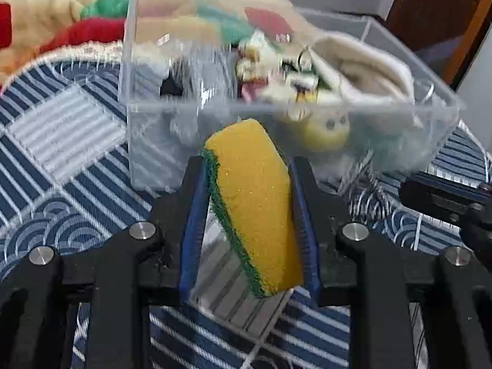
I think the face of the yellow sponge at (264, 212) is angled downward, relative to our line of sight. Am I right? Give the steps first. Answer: Normal (right, down, forward): x=0.02, y=-0.33, z=-0.94
Result: Nope.
